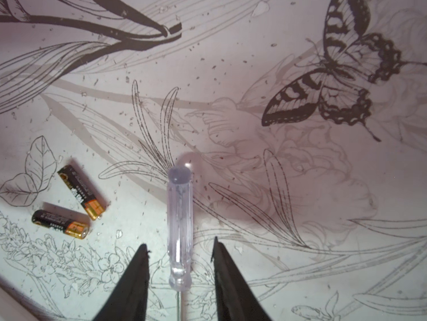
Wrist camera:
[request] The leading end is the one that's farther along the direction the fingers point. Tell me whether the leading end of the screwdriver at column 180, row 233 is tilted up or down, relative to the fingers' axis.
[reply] up
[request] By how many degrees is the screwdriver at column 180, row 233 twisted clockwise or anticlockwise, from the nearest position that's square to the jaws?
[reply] anticlockwise by 1°
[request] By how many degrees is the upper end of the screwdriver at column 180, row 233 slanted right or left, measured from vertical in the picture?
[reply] left by 1°
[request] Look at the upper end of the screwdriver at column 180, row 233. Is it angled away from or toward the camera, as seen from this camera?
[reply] toward the camera
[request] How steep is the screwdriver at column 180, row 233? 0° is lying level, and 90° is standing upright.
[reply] 0°
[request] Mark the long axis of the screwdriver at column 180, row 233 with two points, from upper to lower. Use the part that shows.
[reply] column 179, row 165 and column 181, row 320
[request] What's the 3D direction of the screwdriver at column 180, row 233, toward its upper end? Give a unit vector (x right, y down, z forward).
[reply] [0.00, -0.99, -0.12]
